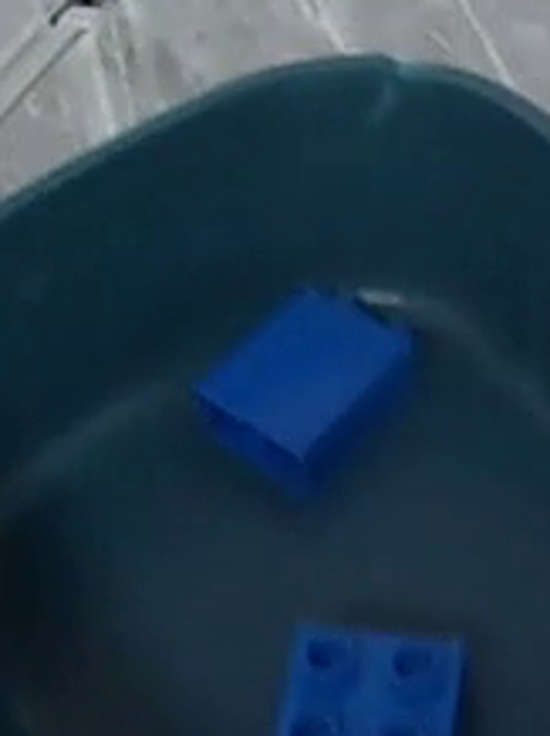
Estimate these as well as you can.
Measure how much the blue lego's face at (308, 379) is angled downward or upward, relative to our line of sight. 39 deg up
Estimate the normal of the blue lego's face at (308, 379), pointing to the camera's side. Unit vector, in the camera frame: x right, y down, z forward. x=-0.11, y=-0.64, z=-0.76
